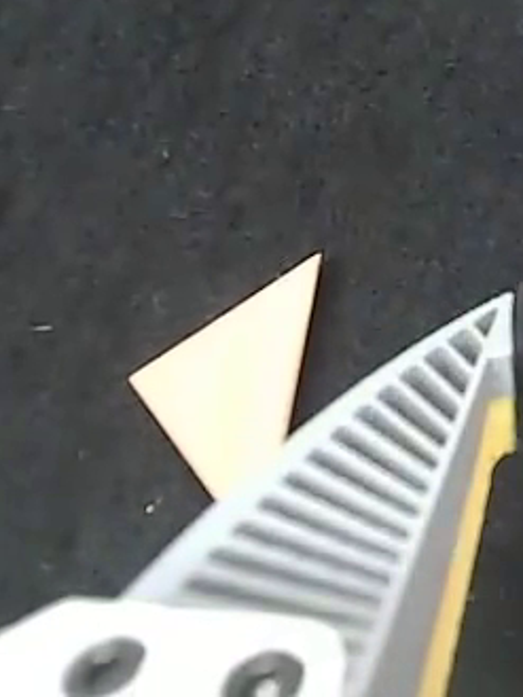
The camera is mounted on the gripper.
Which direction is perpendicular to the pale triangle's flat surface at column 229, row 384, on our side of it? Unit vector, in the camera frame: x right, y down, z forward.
[-0.04, -0.15, -0.99]
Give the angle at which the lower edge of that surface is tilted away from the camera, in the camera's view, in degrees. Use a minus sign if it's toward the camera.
-7
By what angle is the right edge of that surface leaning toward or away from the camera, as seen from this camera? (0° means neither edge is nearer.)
4° toward
